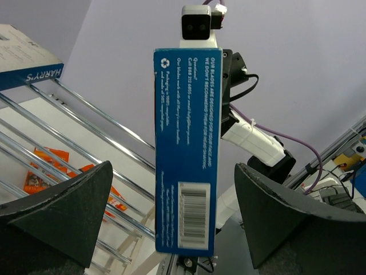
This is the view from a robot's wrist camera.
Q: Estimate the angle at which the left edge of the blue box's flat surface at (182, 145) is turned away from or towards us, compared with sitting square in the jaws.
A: 5° away from us
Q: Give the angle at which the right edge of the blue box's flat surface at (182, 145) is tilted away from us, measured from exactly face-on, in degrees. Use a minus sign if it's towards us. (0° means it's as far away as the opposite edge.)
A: -6
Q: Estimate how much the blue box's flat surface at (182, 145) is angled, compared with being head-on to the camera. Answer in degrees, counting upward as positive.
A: -10
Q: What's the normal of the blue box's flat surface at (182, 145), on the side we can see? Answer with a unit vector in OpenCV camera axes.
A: [-0.10, 0.14, -0.98]
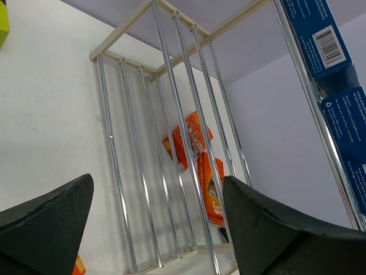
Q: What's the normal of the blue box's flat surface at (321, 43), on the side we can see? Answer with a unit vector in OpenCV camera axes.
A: [-0.60, -0.06, -0.80]
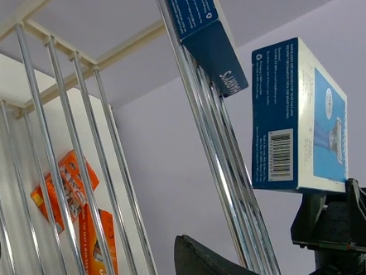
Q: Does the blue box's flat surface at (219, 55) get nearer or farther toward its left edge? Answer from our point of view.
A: nearer
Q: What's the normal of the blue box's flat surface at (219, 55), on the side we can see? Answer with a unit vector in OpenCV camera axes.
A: [0.31, 0.92, -0.25]
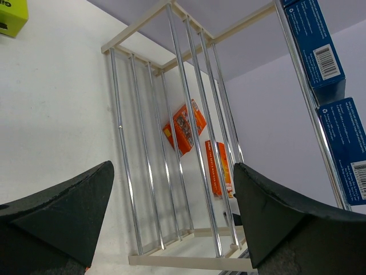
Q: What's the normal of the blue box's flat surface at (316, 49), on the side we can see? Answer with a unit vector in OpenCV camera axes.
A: [-0.55, -0.06, -0.83]
